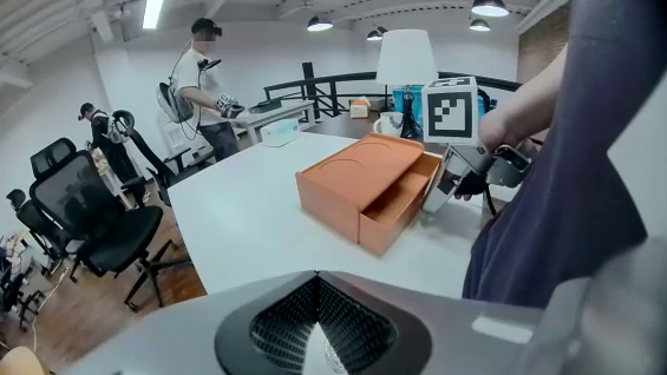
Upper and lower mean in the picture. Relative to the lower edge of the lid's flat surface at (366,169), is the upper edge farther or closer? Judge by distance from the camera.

Farther

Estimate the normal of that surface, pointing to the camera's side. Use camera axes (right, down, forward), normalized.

[-0.06, -0.79, -0.61]

